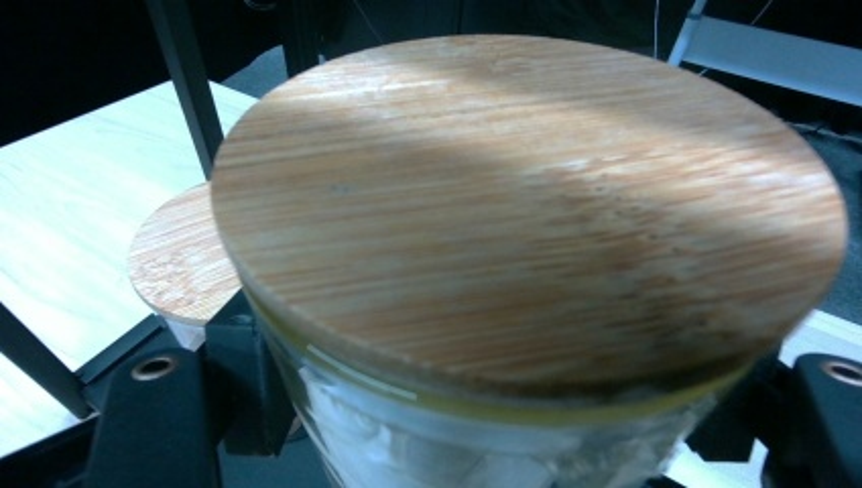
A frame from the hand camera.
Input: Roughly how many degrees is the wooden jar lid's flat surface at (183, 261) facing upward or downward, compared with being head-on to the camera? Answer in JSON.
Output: {"direction": "up", "degrees": 46}
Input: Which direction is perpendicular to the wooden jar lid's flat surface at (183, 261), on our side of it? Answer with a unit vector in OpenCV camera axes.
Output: [0.07, -0.71, -0.70]
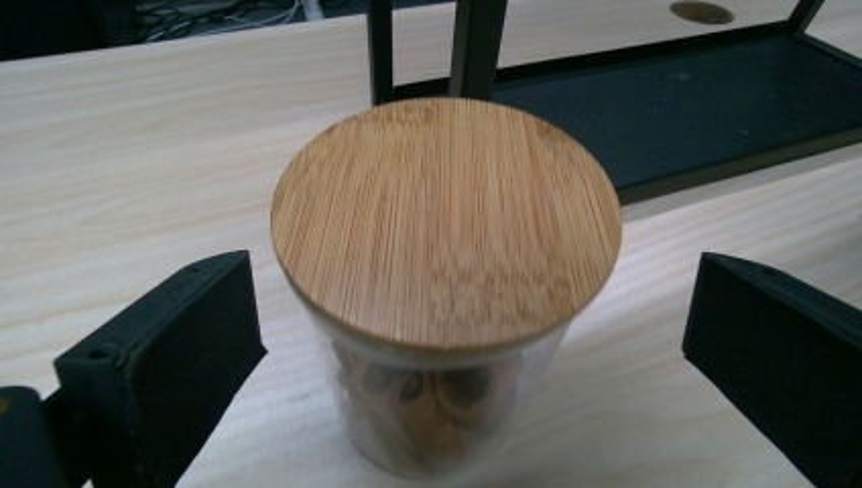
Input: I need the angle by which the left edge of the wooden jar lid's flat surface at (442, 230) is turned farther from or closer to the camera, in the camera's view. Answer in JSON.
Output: {"direction": "closer", "degrees": 2}
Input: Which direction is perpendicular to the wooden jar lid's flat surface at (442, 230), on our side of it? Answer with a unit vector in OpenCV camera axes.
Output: [0.00, -0.65, -0.76]
